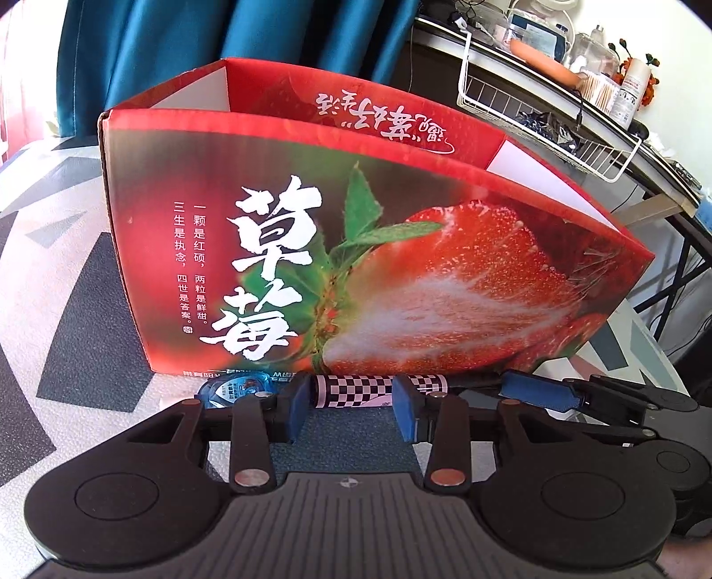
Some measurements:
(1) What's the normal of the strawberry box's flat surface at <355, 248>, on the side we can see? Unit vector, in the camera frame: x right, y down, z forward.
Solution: (0.18, 0.67, -0.72)
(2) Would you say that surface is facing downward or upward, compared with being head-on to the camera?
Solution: downward
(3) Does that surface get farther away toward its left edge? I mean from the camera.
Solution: nope
